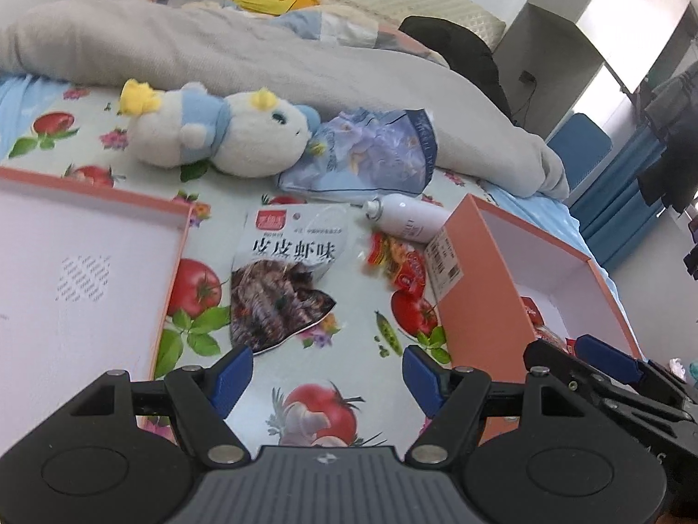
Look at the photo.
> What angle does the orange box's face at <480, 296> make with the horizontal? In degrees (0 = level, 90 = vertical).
88°.
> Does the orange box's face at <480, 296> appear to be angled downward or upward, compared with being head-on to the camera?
Upward.
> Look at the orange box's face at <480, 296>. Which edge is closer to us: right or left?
The right edge.
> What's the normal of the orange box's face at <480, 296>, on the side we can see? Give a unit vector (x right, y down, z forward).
(-0.92, -0.22, -0.33)
